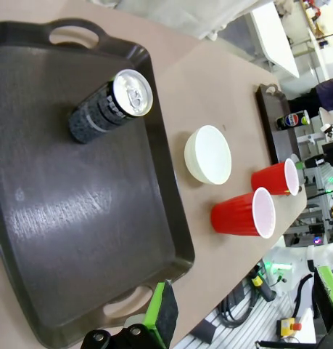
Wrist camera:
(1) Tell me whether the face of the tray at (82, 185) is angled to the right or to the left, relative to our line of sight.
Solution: Right.
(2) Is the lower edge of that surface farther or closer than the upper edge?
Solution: Closer.
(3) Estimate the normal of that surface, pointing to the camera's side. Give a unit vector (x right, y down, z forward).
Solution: [0.70, -0.17, -0.69]
